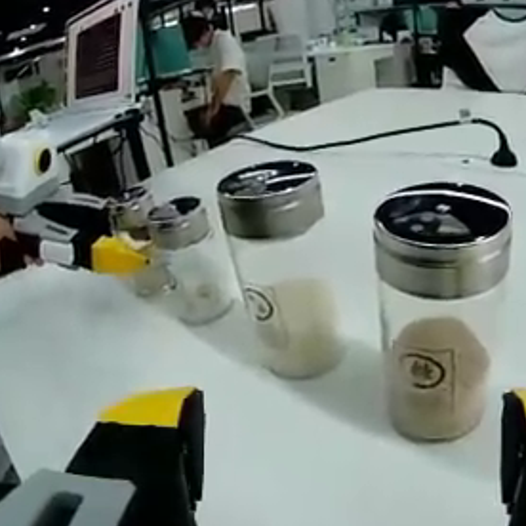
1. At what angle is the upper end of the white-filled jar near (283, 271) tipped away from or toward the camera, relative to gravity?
Away from the camera by 2 degrees
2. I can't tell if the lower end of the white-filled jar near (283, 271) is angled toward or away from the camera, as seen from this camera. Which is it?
Away from the camera
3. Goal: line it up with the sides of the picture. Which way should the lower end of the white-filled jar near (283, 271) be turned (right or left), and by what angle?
Turn it left by 14 degrees
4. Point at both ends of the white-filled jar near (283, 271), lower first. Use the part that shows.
(312, 377) and (257, 164)
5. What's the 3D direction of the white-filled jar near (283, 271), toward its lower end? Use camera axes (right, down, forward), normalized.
(0.23, 0.85, 0.48)
